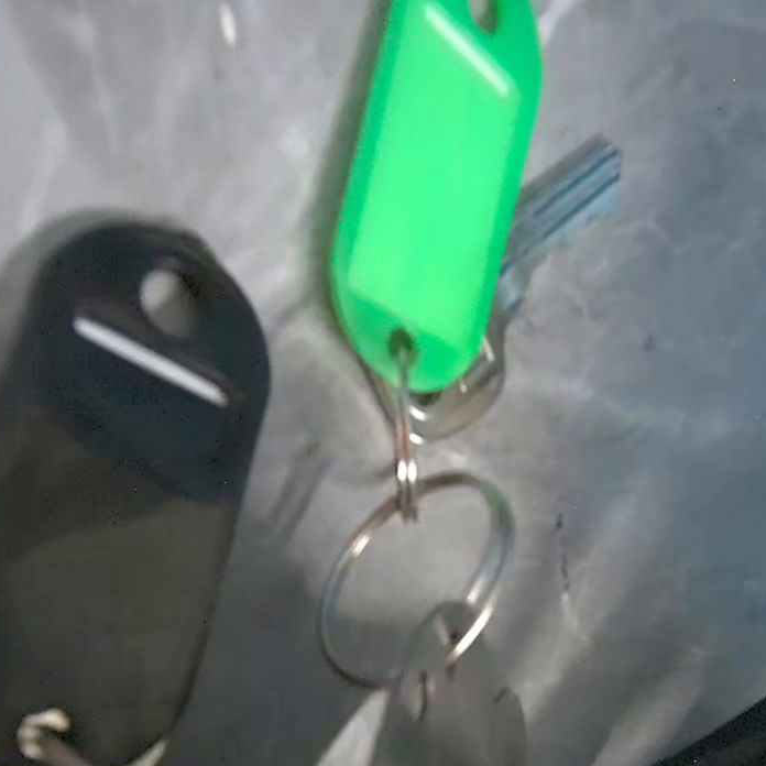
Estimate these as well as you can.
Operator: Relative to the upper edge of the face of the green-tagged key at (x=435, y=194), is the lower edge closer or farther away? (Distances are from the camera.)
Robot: Closer
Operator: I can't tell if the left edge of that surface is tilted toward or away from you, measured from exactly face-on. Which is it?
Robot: Toward
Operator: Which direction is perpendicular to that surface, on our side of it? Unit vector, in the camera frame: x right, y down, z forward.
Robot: x=0.54, y=-0.10, z=-0.83
